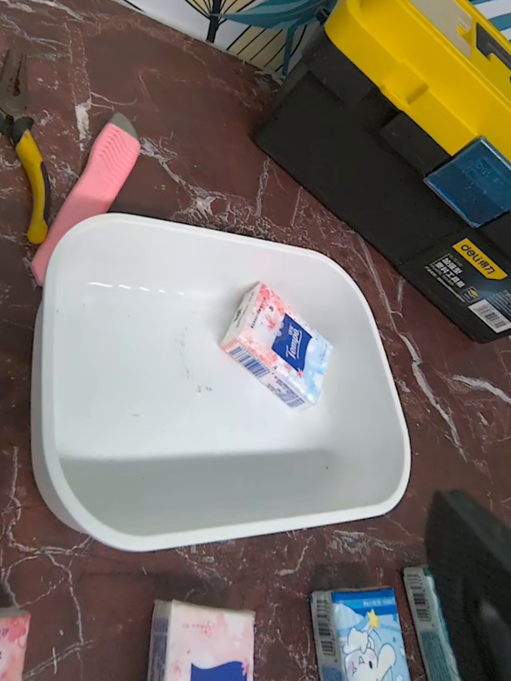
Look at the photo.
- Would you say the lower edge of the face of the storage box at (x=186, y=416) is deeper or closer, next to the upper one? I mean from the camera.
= closer
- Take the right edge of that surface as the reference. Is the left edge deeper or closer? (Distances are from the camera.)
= closer
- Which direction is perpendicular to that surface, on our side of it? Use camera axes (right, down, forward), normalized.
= (0.59, -0.34, -0.74)
